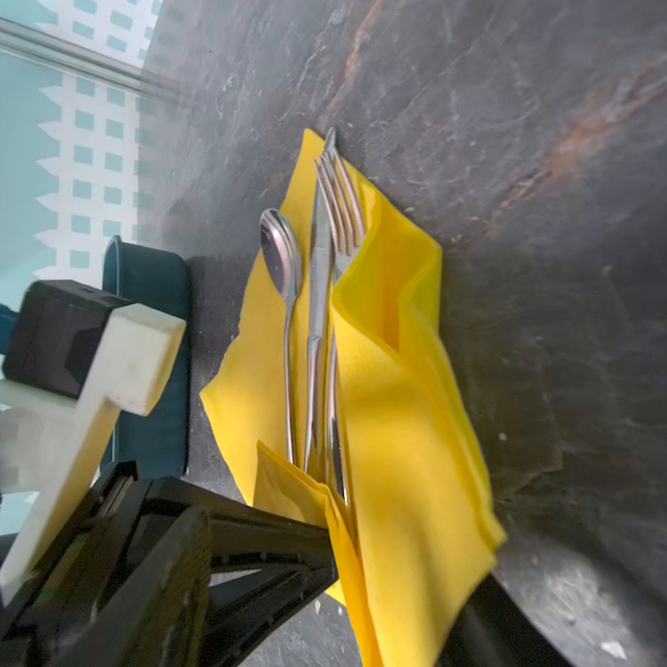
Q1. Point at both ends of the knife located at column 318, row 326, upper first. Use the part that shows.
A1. column 323, row 182 and column 312, row 471

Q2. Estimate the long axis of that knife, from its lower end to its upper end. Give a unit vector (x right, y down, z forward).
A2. (0.04, -1.00, -0.04)

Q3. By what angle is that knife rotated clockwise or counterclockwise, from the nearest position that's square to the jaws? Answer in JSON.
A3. {"direction": "clockwise", "degrees": 3}

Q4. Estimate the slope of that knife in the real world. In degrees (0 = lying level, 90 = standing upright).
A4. 0 deg

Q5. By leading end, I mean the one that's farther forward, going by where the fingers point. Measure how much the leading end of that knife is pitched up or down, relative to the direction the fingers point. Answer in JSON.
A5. {"direction": "up", "degrees": 63}

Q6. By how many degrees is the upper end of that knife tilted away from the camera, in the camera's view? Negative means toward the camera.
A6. -1

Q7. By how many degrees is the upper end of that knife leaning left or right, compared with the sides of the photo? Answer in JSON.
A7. {"direction": "right", "degrees": 2}

